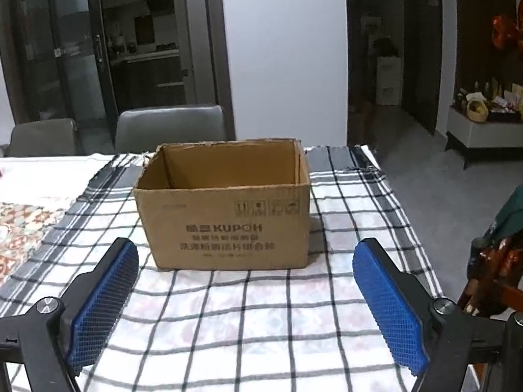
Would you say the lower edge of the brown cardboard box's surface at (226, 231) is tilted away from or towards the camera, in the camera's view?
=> away from the camera
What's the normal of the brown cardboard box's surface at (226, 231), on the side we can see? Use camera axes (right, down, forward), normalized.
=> (-0.01, 0.56, -0.83)
